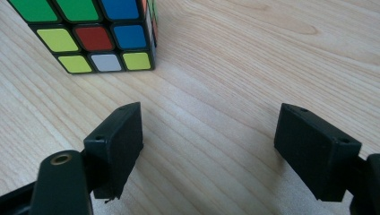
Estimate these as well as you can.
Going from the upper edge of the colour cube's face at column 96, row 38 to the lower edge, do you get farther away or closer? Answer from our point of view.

Farther away

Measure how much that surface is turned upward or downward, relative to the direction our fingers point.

43° down

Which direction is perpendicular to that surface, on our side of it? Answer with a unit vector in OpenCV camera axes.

x=0.09, y=0.87, z=-0.48

